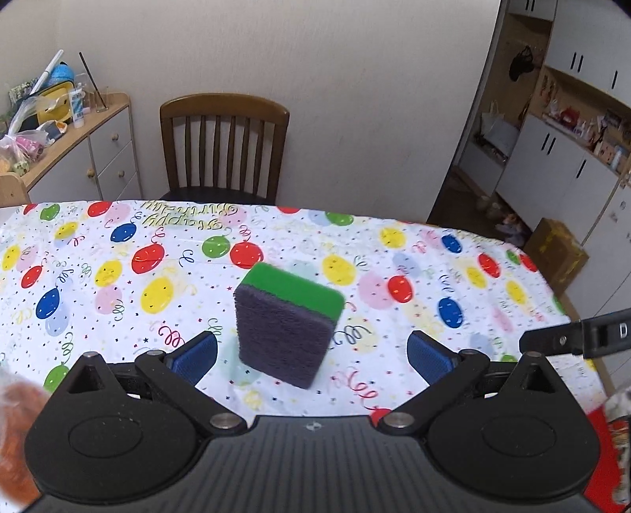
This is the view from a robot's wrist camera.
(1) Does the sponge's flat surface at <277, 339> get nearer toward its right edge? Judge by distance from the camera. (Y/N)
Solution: Y
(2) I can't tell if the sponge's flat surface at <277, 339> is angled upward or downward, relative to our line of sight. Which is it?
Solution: down
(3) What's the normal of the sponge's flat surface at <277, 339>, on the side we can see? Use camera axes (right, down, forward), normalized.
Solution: (-0.32, 0.59, -0.74)
